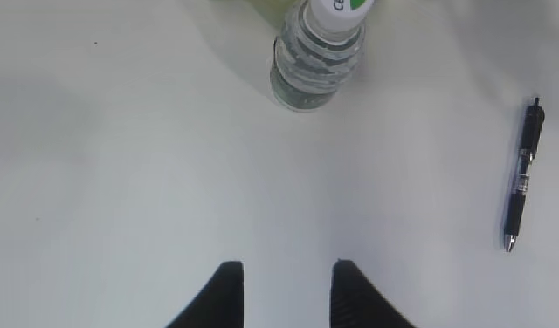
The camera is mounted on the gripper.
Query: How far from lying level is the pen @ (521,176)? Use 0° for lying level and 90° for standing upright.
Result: 1 deg
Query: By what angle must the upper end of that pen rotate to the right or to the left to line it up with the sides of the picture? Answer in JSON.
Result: {"turn": "left", "degrees": 11}
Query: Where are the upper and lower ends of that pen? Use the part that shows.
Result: (537,98) and (506,251)
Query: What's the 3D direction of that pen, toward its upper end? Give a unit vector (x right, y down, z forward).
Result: [0.21, -0.97, 0.07]
